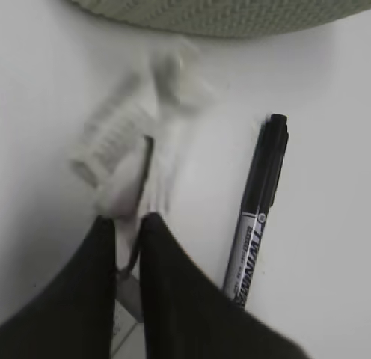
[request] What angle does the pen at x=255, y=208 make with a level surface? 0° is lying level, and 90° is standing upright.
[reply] 1 degree
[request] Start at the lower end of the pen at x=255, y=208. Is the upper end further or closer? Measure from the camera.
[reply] further
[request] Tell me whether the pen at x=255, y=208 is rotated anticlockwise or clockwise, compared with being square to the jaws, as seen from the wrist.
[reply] clockwise
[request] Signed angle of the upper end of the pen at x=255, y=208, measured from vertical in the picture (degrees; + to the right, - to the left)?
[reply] 14
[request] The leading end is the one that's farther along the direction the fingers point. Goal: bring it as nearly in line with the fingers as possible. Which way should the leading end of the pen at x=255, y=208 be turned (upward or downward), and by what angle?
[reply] turn it 54 degrees downward
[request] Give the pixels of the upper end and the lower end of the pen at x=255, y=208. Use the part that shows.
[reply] x=278, y=114 and x=232, y=304
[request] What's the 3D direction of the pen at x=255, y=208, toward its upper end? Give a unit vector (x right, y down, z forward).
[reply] x=0.27, y=-0.94, z=0.20
